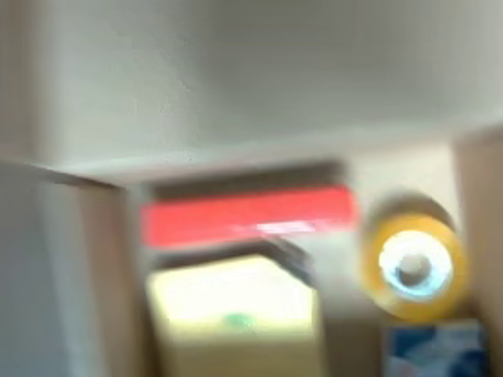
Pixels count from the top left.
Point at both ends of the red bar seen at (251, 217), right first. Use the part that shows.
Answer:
(355, 206) and (143, 229)
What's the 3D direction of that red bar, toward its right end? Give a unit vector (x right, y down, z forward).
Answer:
x=0.99, y=-0.11, z=-0.11
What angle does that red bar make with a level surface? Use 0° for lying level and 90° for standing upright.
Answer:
7°
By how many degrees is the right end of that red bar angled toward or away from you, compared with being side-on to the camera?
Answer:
toward me by 7°
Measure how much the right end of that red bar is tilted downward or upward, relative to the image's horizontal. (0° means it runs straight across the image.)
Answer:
upward by 6°
